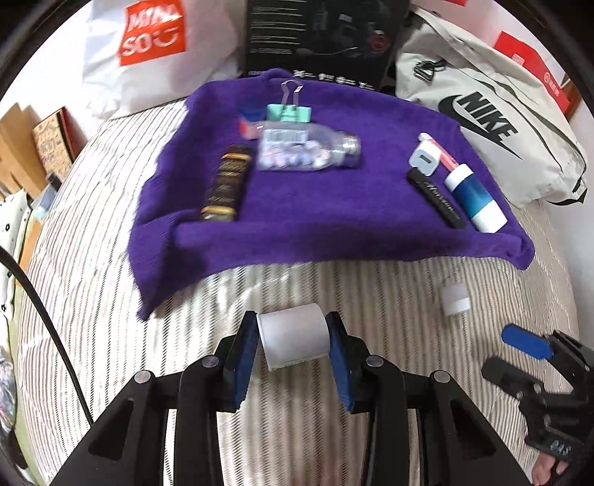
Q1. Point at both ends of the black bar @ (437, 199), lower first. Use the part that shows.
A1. (462, 231) and (409, 170)

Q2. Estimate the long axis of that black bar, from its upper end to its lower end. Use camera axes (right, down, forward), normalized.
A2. [0.59, 0.75, -0.30]

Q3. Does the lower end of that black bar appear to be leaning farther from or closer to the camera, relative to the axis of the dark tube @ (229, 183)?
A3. Farther.

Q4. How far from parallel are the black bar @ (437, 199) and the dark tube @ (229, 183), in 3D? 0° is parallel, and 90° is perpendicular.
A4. 40°.

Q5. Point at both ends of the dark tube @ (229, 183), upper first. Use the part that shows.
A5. (242, 143) and (217, 223)

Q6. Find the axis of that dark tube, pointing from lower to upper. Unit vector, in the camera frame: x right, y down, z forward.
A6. [0.06, -0.88, 0.47]

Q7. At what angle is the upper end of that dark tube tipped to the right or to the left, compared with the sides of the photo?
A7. Right by 17°.

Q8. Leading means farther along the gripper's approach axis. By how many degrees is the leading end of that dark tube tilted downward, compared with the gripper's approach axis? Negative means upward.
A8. -51

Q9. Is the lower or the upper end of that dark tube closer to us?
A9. Lower.

